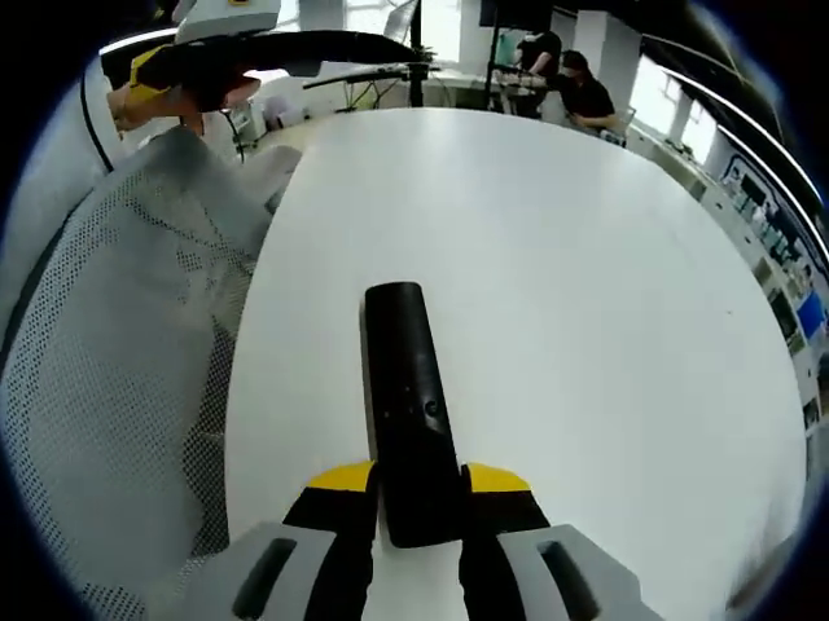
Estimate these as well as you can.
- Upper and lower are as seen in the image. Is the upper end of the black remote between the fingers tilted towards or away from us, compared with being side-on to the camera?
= Away
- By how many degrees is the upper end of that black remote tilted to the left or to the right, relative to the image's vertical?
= Left by 9°
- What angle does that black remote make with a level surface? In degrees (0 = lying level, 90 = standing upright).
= 0°
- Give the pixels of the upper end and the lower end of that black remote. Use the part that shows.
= 392,283 and 432,545
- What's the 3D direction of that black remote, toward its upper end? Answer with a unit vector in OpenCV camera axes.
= (-0.15, -0.80, 0.58)
